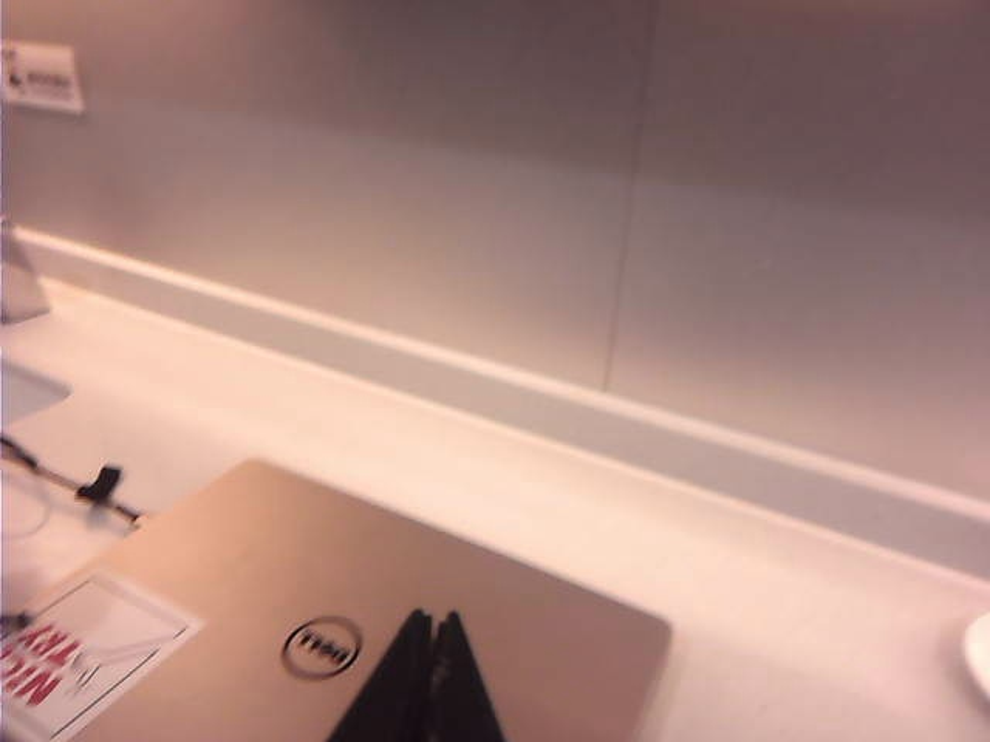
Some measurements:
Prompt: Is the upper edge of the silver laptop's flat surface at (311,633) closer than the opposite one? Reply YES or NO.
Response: NO

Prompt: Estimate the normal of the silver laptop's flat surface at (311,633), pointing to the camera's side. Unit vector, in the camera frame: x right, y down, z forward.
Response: (0.05, -0.89, -0.46)

